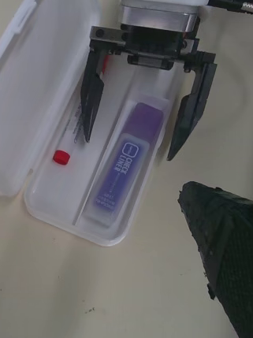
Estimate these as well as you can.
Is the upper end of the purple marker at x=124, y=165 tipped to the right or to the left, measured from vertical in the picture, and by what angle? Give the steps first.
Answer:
Ends: upper x=152, y=107; lower x=97, y=221
Result: 26° to the right
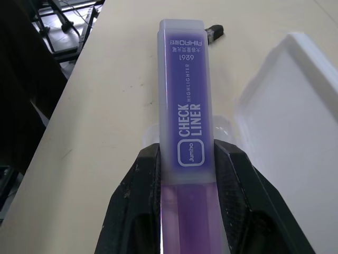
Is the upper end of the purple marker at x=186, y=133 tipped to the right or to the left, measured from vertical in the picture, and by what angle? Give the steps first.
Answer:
Ends: upper x=179, y=18; lower x=192, y=253
Result: 3° to the left
